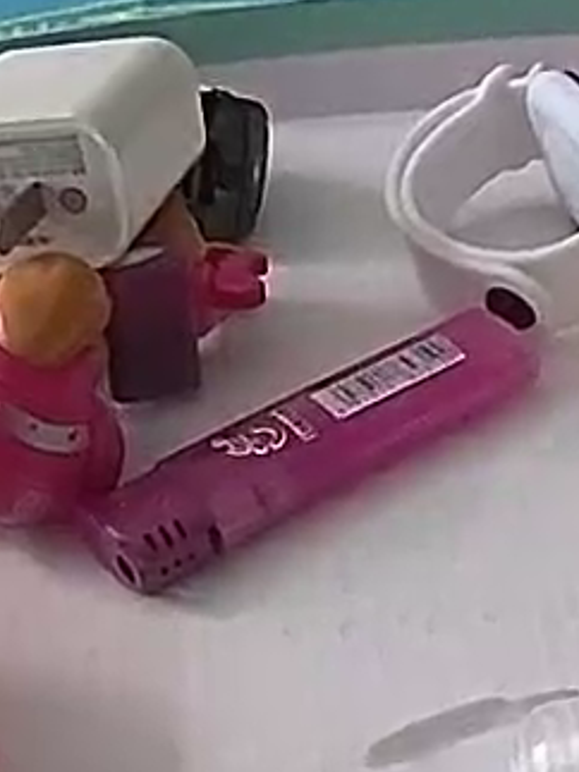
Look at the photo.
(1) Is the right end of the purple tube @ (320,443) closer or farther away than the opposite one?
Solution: farther away
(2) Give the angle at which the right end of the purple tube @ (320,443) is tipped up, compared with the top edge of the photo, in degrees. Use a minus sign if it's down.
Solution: 28
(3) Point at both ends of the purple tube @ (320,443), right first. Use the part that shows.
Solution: (544,325) and (98,567)
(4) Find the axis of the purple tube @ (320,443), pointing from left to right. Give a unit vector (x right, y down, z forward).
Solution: (0.81, -0.42, 0.42)
